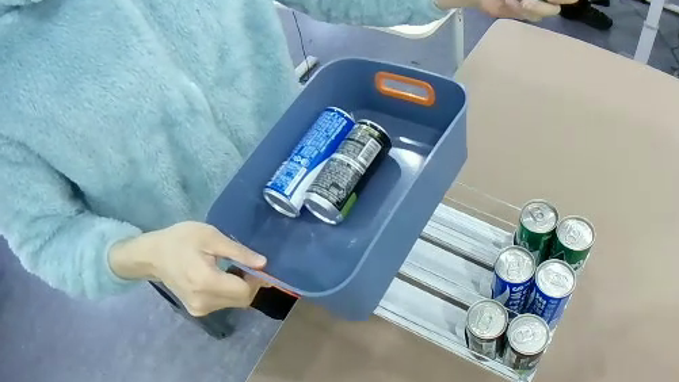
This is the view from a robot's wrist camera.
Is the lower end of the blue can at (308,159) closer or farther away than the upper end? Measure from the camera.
closer
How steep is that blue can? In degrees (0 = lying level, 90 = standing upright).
3°
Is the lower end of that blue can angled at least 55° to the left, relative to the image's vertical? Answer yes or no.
no
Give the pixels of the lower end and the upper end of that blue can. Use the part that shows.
(274,208) and (344,111)
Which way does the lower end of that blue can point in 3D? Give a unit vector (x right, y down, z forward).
(-0.52, 0.79, -0.34)
